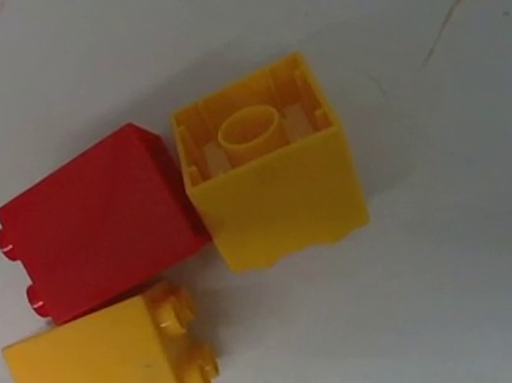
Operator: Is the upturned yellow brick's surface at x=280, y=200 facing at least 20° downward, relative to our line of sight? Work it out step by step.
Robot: Normal (right, down, forward): x=0.22, y=0.59, z=-0.78
Result: yes
